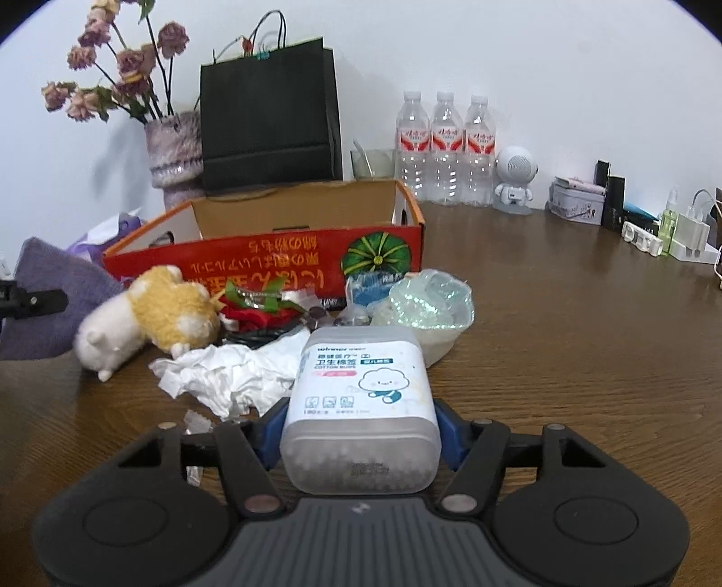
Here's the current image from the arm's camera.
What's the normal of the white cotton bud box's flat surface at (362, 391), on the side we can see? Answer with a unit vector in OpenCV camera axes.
x=-0.03, y=-0.89, z=-0.45
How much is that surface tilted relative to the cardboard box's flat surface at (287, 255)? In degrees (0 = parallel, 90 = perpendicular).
87°
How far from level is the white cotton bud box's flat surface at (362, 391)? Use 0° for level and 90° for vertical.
2°
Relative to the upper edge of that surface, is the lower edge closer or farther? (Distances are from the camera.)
Closer
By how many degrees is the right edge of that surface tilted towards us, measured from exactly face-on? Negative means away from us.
2
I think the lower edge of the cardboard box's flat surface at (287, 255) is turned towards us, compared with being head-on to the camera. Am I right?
No
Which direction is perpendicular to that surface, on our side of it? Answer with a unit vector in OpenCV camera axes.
x=-0.01, y=0.50, z=-0.87
